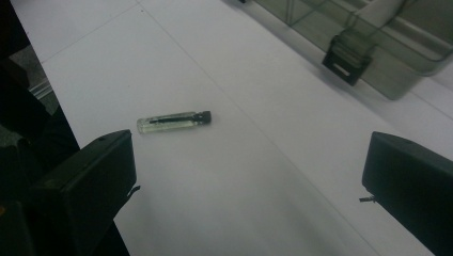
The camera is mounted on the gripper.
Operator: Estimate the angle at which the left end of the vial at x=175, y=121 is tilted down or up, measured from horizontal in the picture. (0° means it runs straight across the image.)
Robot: Down by 8 degrees
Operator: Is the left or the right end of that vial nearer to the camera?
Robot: Right
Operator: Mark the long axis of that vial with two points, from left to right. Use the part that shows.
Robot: x=137, y=126 and x=211, y=116
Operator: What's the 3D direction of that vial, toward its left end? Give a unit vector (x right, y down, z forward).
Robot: [-0.99, 0.13, 0.11]
